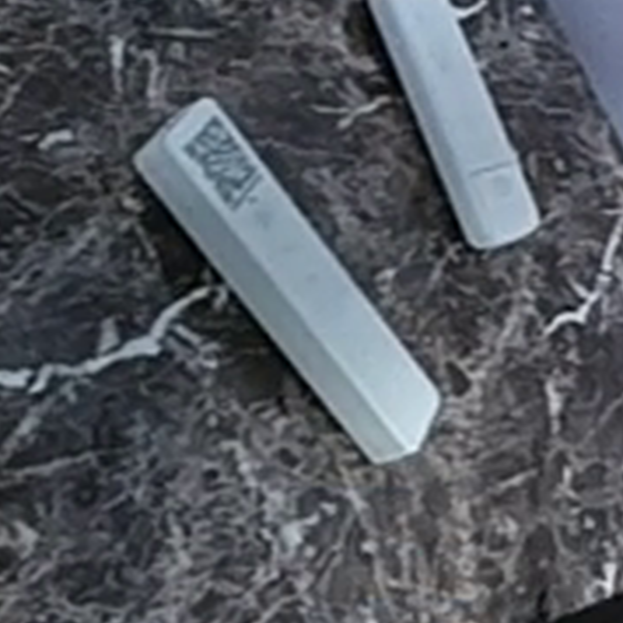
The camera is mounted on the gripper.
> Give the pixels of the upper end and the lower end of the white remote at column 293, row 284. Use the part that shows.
column 169, row 121 and column 417, row 448
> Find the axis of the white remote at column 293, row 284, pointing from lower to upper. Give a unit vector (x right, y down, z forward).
x=-0.58, y=-0.76, z=-0.30
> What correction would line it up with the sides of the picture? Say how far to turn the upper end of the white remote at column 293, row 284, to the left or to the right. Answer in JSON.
{"turn": "right", "degrees": 37}
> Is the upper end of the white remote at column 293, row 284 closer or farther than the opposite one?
closer
